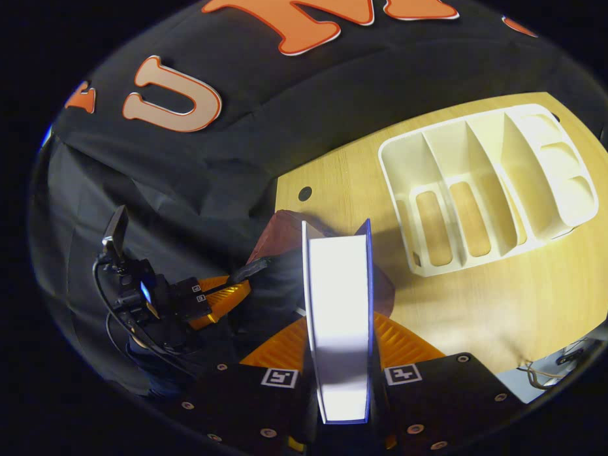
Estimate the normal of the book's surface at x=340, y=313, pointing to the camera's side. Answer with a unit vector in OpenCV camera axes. [-0.23, -0.11, -0.97]
